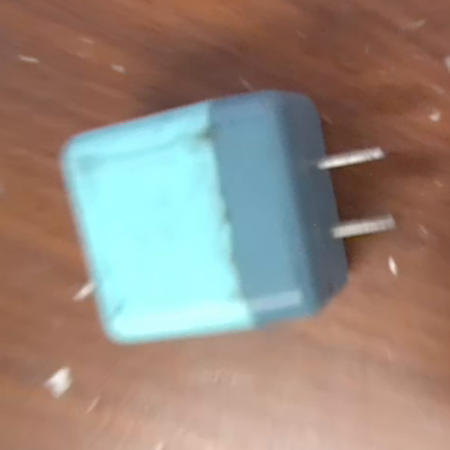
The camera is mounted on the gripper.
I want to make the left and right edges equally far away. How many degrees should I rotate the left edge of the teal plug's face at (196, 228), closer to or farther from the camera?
Turn it closer to the camera by 28 degrees
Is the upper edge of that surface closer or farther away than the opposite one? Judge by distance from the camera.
Closer
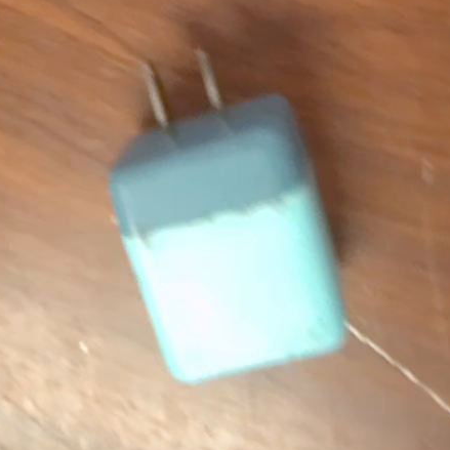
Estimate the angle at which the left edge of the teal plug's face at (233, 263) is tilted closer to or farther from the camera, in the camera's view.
Farther from the camera by 5 degrees
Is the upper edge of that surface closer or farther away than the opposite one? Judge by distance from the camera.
Closer
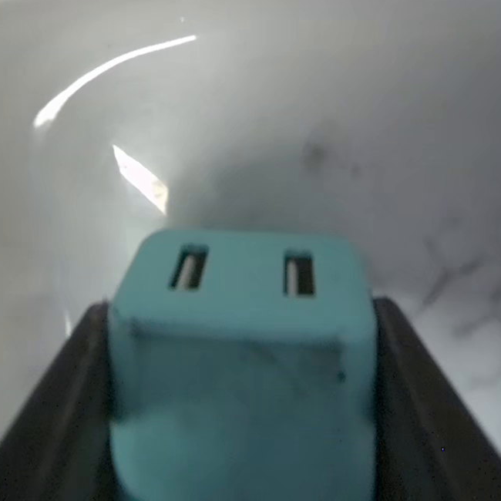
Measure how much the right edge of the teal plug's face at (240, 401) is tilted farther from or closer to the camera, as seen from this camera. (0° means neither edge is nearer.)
Closer to the camera by 5 degrees
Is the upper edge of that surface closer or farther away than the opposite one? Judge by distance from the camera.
Closer
